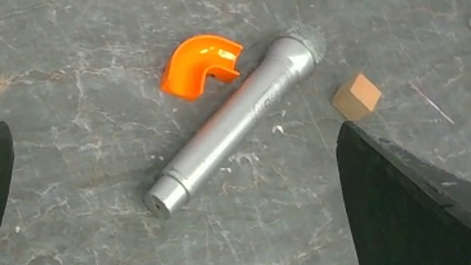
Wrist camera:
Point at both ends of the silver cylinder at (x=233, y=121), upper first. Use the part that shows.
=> (x=313, y=29) and (x=153, y=212)
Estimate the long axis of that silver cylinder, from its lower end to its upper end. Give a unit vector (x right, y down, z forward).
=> x=0.54, y=-0.63, z=0.55
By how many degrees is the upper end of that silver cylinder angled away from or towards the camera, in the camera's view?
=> 36° away from the camera
